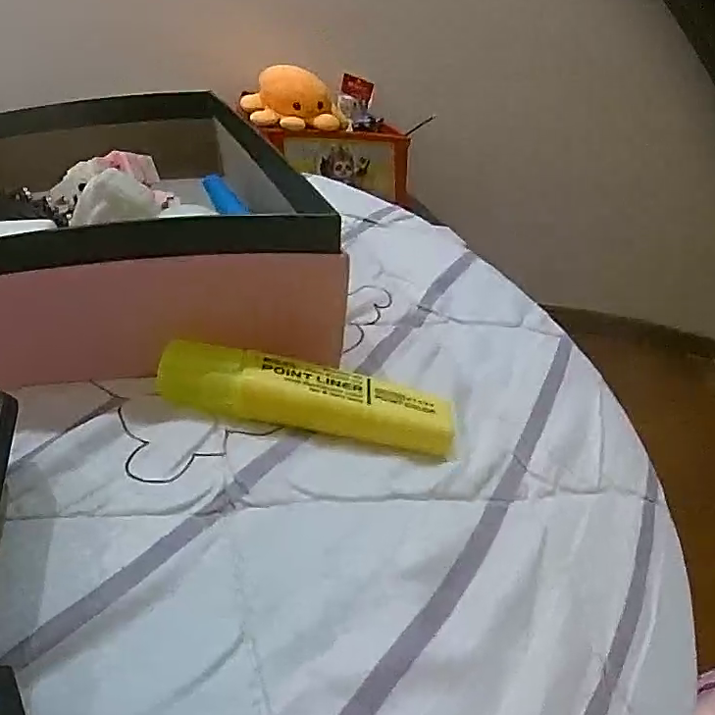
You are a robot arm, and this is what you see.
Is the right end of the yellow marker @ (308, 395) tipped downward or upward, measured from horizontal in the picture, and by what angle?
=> down by 13 degrees
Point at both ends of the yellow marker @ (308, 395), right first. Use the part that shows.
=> (454, 433) and (158, 366)
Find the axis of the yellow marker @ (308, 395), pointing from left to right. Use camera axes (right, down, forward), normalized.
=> x=0.98, y=0.17, z=0.07
